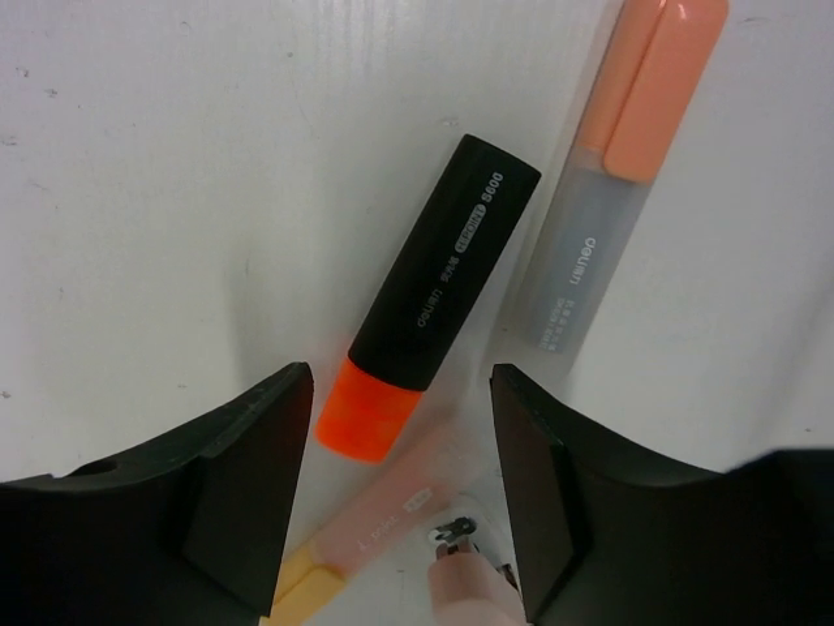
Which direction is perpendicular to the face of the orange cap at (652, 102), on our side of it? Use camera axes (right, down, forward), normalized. (0.02, 0.40, -0.91)
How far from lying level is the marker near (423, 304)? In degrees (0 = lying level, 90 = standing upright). 5 degrees
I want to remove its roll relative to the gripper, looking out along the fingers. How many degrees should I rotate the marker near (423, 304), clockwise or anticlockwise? turn it anticlockwise by 32 degrees
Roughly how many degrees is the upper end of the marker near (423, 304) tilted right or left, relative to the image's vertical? right by 28 degrees
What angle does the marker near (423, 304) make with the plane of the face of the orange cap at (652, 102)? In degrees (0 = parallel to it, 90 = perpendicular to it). 4 degrees
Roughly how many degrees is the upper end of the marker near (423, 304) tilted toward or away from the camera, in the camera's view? toward the camera by 17 degrees
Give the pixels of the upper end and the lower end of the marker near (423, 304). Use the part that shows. (506, 152) and (341, 454)
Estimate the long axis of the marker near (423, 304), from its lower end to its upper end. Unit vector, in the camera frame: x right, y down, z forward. (0.46, -0.84, -0.29)
